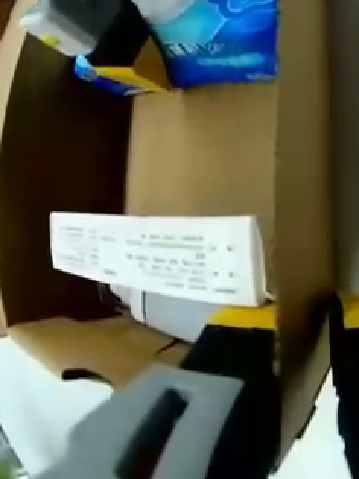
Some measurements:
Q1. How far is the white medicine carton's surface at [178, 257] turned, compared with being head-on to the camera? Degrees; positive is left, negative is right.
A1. 37

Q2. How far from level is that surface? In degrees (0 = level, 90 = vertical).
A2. 2°

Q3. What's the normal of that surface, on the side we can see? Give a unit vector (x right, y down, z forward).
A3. [-0.59, 0.04, -0.81]

